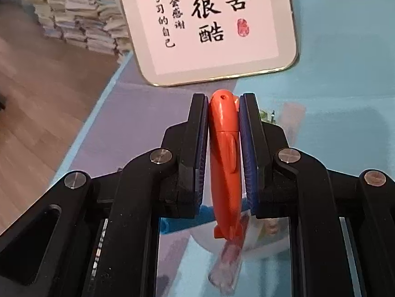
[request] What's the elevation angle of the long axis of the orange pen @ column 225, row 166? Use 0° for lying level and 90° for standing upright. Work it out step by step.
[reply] Ends: upper column 222, row 89; lower column 229, row 241
Axis, lower to upper (right, down, forward): [-0.04, -0.99, -0.14]
Up: [-0.28, -0.43, -0.86]
Result: 33°
